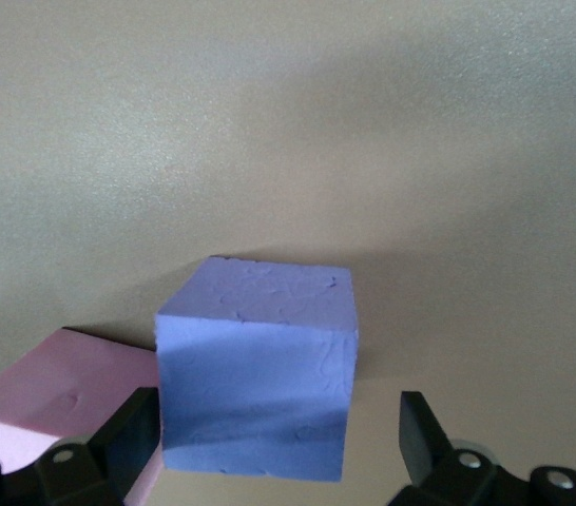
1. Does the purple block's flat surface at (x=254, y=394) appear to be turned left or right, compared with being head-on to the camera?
Left
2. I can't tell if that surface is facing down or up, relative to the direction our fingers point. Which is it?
Down
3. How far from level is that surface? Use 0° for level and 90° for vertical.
1 degree
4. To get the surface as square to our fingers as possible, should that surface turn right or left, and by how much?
Turn it 2 degrees right
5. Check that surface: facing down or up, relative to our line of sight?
Down
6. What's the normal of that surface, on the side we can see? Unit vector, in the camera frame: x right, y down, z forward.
x=-0.08, y=0.28, z=-0.96
